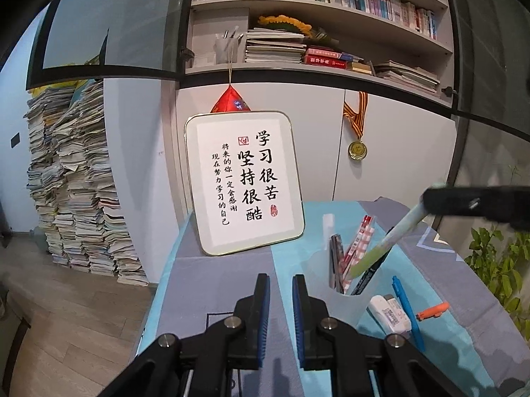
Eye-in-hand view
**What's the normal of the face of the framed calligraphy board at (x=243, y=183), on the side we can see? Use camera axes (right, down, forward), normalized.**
x=0.31, y=-0.03, z=-0.95

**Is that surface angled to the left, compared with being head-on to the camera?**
No

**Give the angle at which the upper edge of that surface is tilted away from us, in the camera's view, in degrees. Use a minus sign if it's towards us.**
6

